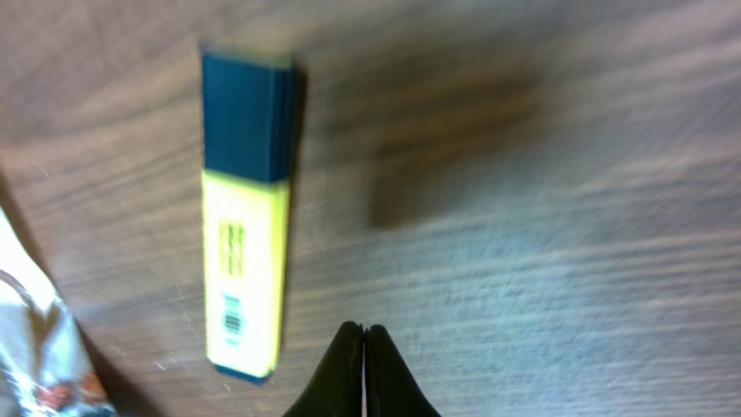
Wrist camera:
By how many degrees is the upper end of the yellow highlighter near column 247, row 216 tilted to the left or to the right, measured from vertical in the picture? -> Right by 1 deg.
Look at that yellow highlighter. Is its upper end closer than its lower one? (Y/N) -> Y
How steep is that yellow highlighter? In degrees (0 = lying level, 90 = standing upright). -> 1 deg.
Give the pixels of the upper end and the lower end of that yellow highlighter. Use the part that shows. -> column 251, row 53 and column 244, row 384
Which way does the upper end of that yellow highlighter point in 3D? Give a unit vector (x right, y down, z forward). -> (0.16, -0.89, -0.43)
